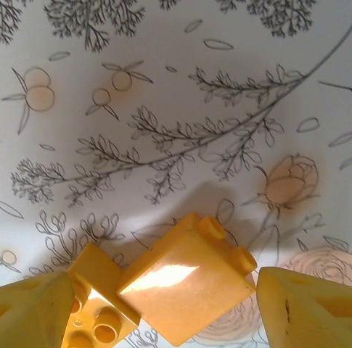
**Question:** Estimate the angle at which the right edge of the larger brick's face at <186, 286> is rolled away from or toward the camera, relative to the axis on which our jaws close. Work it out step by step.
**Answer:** Normal (right, down, forward): [-0.06, 0.30, -0.95]
Line between the fingertips: [1.00, -0.02, 0.06]
Result: toward by 7 degrees

